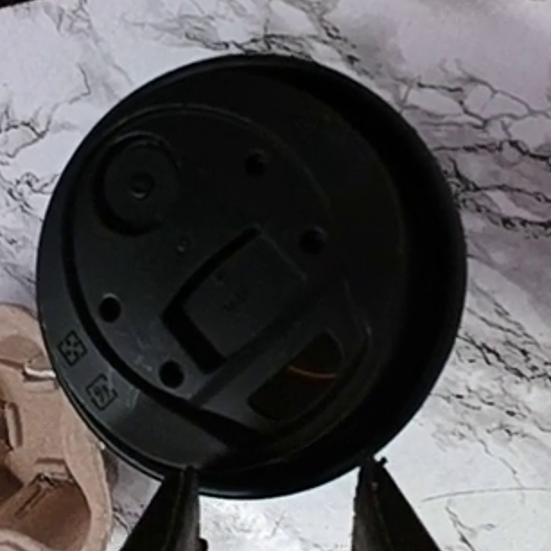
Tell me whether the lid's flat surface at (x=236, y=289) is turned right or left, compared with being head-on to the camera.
left
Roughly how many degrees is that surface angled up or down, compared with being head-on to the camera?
up by 3 deg
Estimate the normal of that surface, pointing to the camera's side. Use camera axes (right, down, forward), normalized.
[-0.26, -0.07, -0.96]
